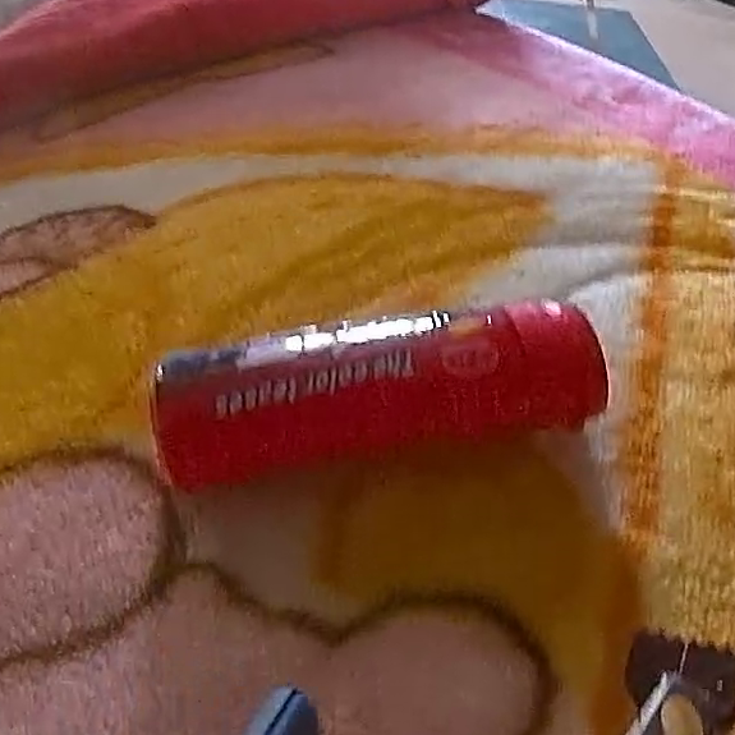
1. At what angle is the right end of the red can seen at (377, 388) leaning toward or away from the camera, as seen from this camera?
away by 7 deg
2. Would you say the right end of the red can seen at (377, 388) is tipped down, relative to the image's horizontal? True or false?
false
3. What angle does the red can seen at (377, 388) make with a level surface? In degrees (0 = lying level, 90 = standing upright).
2 deg
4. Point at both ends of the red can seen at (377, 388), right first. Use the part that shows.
(604, 354) and (152, 430)
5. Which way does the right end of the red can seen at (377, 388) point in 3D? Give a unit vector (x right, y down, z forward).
(0.98, -0.15, 0.11)
